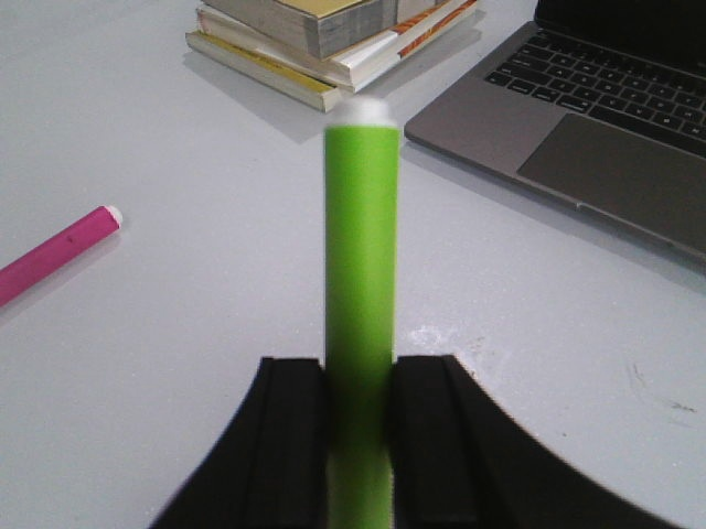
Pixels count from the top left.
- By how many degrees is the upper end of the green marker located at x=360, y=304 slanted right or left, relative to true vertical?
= 1° left.
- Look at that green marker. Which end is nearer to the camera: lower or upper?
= Upper.
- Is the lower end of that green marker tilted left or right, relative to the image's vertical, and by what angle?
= 0°.
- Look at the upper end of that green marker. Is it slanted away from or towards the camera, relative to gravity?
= Away.
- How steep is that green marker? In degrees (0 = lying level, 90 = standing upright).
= 54°.
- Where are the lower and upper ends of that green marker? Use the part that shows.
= x=359, y=528 and x=361, y=97
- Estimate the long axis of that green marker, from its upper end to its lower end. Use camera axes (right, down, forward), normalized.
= x=0.00, y=0.97, z=0.23
